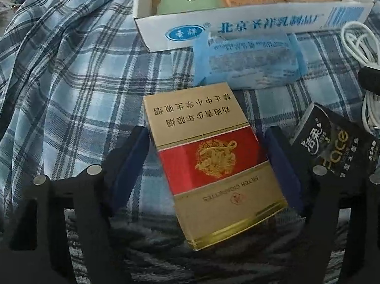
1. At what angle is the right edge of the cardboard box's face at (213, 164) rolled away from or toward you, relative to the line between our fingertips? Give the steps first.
Normal (right, down, forward): (0.05, -0.39, -0.92)
Line between the fingertips: (1.00, 0.02, -0.07)
Result: 6° away
